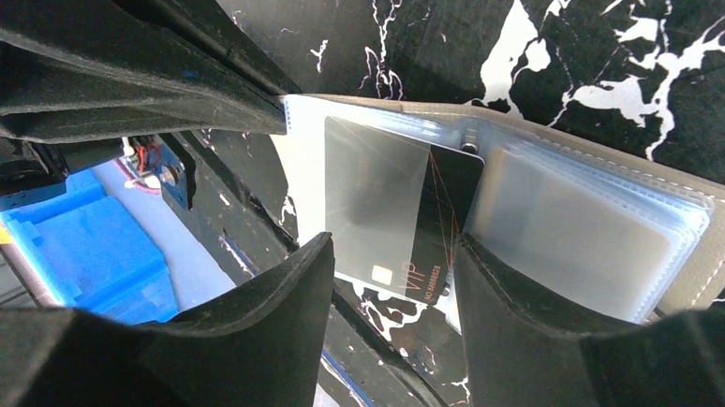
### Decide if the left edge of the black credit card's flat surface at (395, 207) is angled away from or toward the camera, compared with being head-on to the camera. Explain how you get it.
Normal (right, down, forward): [-0.41, 0.59, -0.70]
Result: away from the camera

